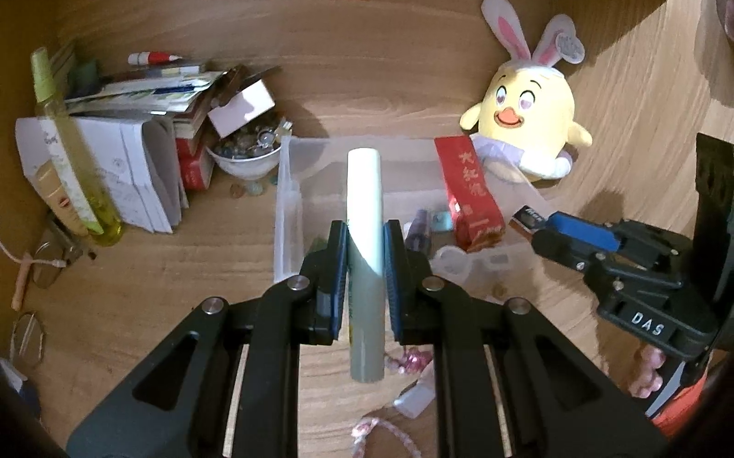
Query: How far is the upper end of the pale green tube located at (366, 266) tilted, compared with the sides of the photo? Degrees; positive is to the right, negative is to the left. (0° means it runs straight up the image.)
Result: 0
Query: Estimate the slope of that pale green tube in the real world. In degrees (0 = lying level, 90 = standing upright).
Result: 33 deg.
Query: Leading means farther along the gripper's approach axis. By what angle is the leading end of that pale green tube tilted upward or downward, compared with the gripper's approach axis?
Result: Upward by 54 deg.
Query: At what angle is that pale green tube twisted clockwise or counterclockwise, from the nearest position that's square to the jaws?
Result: 0 deg.
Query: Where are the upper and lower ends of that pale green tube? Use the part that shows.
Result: (367, 148) and (366, 382)
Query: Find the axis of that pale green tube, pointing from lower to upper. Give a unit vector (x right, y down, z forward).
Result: [0.00, -0.99, 0.12]
